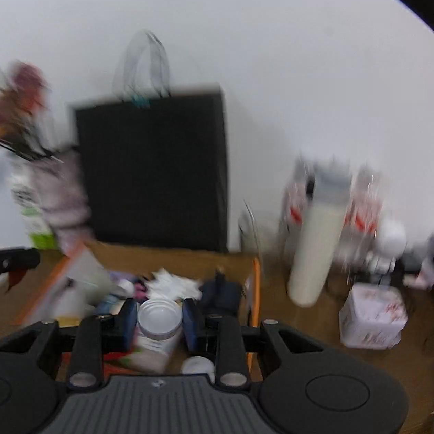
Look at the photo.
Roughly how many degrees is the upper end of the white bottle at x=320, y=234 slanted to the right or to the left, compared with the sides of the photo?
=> right by 15°
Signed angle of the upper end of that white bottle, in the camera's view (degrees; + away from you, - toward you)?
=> -34
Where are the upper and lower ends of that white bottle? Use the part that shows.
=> x=336, y=162 and x=297, y=305
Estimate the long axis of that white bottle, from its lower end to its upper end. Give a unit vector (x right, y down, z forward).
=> x=0.01, y=-0.86, z=-0.52
